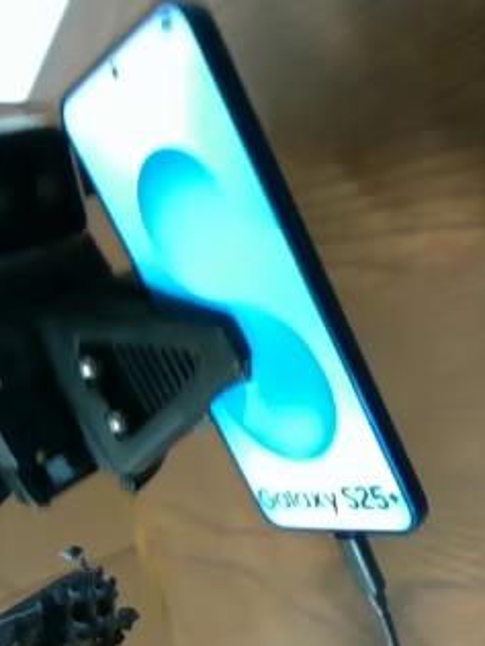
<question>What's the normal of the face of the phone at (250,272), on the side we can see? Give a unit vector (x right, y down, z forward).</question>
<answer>(-0.70, 0.40, -0.59)</answer>
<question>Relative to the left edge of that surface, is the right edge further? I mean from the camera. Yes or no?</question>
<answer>no</answer>
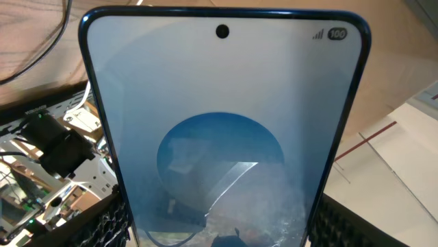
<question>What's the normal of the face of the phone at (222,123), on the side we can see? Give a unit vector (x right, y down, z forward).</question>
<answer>(-0.04, 0.48, -0.88)</answer>
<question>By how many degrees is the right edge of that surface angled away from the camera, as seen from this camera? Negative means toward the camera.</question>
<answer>-1</answer>
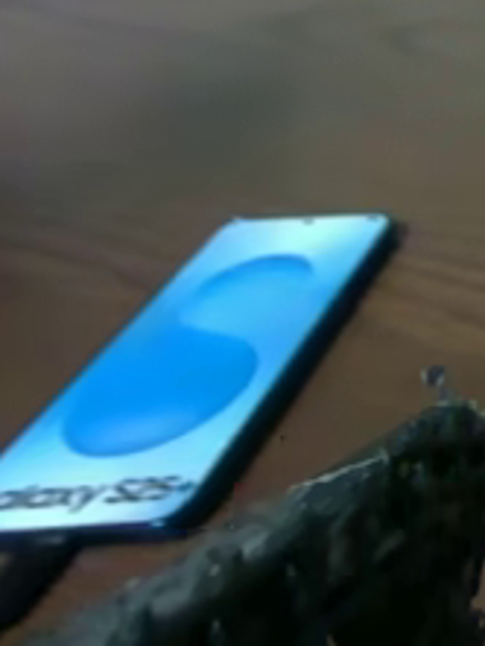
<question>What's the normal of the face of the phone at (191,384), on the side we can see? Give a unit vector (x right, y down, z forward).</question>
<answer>(-0.35, -0.76, -0.55)</answer>
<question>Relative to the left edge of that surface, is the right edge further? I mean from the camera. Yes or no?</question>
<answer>no</answer>
